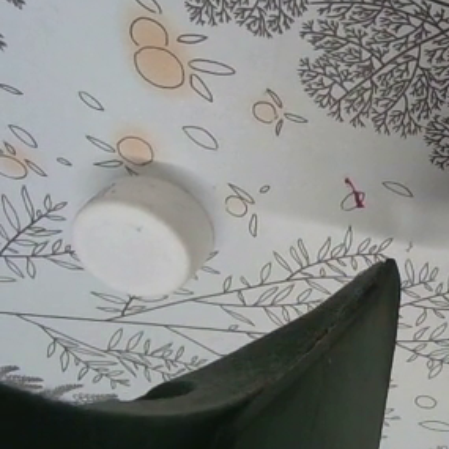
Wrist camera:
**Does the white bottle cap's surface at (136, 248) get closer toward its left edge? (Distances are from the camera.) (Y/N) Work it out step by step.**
Normal (right, down, forward): x=-0.38, y=0.49, z=-0.78
Result: N

